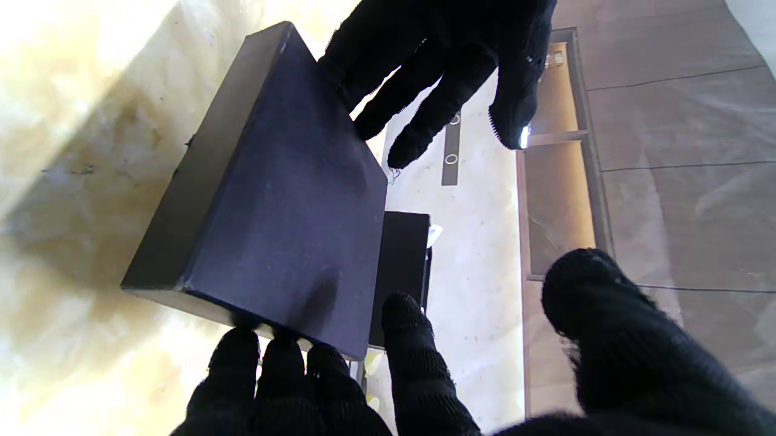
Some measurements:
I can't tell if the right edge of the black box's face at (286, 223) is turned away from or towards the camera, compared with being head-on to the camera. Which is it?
away from the camera
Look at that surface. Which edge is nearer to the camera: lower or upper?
the lower edge
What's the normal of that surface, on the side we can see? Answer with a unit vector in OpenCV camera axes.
[0.92, -0.13, -0.38]
